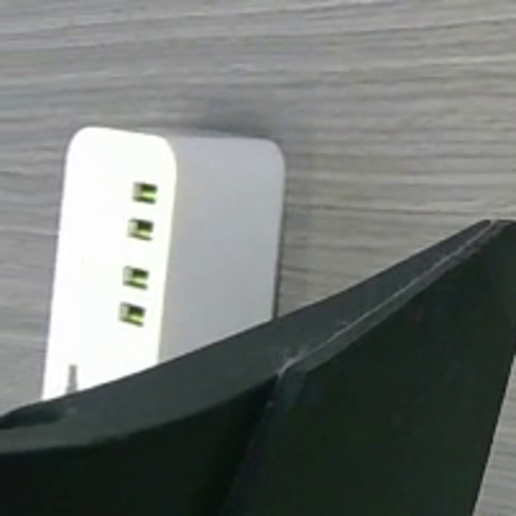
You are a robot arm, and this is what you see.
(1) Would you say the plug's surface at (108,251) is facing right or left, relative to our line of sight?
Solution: left
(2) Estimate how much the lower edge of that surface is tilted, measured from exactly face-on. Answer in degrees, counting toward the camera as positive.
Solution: -4
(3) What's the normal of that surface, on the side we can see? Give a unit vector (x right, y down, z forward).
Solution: (-0.82, 0.05, -0.57)
